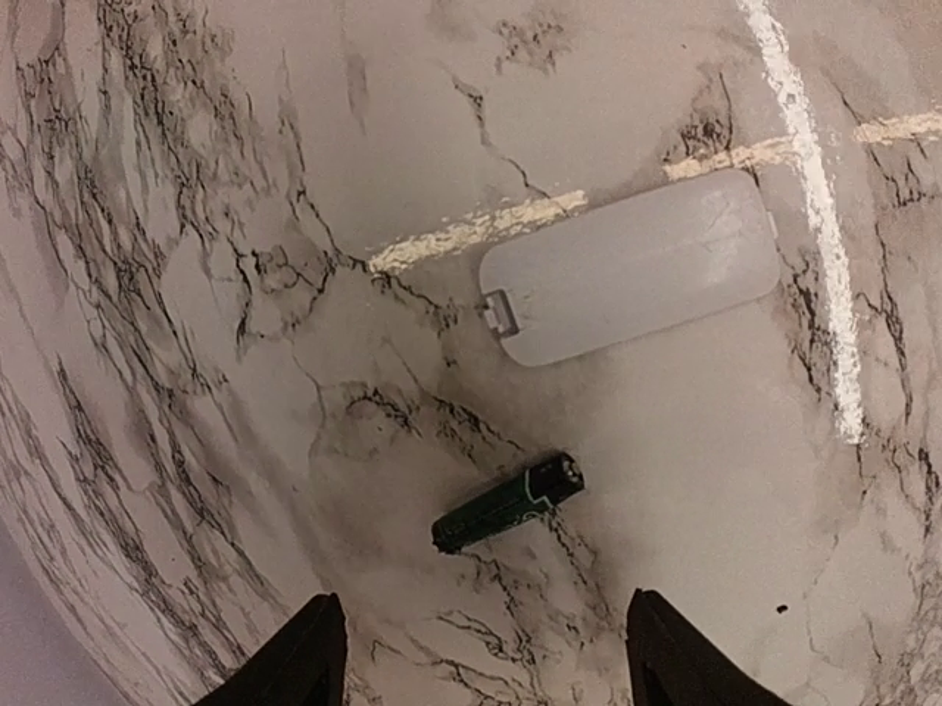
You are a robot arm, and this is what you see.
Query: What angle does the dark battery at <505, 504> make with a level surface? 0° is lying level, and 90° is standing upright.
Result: 1 degree.
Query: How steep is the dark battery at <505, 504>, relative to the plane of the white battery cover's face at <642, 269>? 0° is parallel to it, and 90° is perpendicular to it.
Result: 4 degrees.
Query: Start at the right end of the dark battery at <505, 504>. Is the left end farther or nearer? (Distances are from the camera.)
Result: Farther.
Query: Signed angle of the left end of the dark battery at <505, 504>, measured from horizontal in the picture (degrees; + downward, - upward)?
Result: 27
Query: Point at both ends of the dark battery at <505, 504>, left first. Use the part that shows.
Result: <432, 541> and <578, 465>
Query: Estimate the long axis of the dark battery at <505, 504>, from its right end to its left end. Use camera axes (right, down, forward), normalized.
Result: x=-0.75, y=0.54, z=0.39
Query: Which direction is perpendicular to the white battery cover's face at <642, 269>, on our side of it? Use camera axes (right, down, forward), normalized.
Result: x=-0.19, y=0.28, z=-0.94
